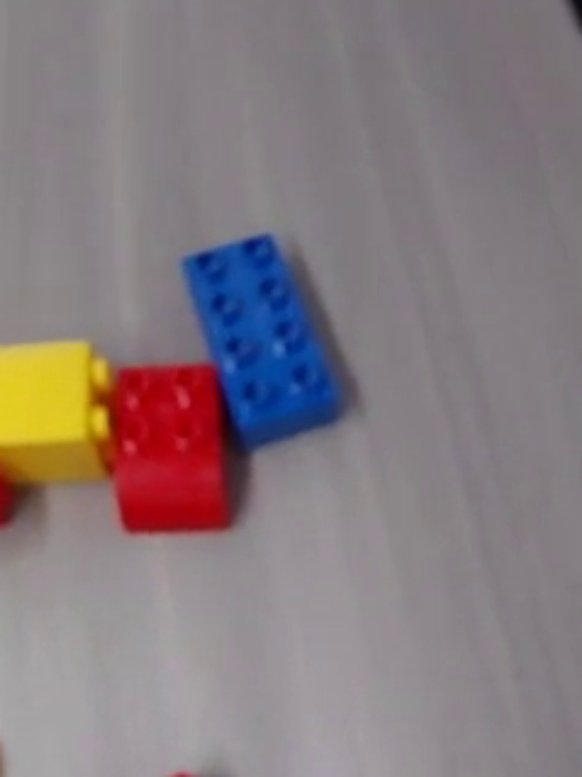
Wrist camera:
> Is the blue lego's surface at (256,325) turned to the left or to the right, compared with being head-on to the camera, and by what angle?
0 degrees.
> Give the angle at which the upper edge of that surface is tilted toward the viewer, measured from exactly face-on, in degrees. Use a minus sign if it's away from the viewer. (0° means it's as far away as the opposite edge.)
-30
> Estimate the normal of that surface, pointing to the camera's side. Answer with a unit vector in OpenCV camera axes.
[0.02, -0.44, -0.90]
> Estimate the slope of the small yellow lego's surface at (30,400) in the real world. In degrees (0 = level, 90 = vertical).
1 degree.
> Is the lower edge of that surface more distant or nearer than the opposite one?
Nearer.
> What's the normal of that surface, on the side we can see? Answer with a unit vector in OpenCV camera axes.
[-0.05, -0.42, -0.90]
